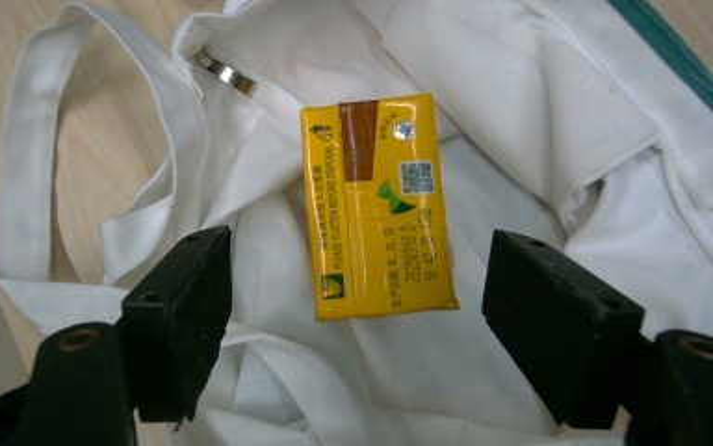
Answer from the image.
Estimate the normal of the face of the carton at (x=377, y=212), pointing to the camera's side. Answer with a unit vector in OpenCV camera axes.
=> [0.02, -0.13, -0.99]
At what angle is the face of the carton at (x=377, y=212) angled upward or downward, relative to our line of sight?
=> up by 9 degrees
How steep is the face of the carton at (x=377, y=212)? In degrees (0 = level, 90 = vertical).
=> 6 degrees
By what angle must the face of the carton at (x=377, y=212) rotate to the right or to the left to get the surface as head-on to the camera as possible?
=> turn it left by 4 degrees
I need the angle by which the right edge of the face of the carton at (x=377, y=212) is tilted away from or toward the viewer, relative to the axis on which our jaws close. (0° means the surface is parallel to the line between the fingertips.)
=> toward by 5 degrees
